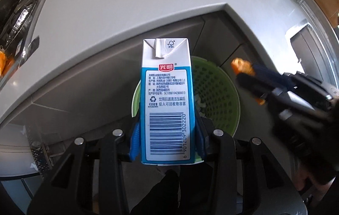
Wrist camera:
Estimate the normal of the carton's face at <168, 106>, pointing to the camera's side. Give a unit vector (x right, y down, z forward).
[0.03, -0.10, -1.00]

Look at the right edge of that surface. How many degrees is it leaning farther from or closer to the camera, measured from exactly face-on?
1° farther.

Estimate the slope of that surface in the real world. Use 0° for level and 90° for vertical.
1°.

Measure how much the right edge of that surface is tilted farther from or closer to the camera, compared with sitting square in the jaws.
0°.

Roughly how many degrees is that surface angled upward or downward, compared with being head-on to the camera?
6° up.

